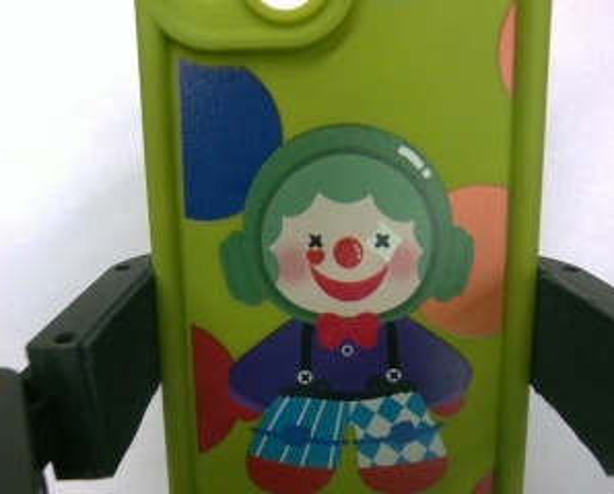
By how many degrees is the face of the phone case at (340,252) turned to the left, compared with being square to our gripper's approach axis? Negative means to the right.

1

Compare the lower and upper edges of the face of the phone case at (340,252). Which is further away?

Lower.

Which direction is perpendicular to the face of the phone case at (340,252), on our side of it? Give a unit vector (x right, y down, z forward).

(-0.01, 0.13, -0.99)

